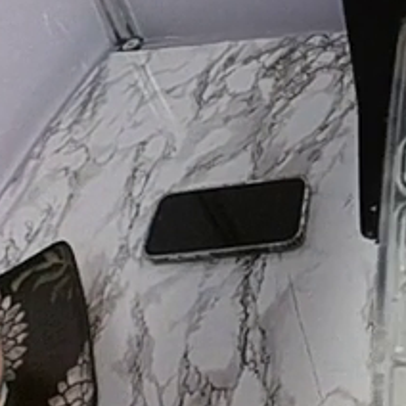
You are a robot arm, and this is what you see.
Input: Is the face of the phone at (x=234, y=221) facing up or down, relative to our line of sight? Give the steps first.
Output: Normal (right, down, forward): x=-0.41, y=-0.65, z=-0.63
Result: up
